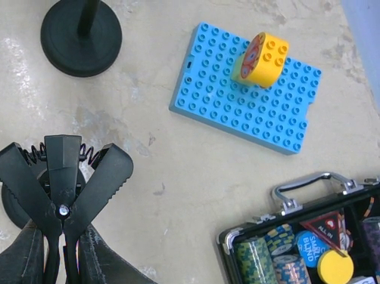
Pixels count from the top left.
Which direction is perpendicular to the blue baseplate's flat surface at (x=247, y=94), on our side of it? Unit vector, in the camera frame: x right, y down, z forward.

(0.44, -0.18, -0.88)

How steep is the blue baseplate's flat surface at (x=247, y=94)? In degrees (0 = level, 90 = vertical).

1 deg

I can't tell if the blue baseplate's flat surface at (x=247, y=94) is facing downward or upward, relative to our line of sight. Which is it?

upward

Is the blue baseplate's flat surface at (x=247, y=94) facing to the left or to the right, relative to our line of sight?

to the right

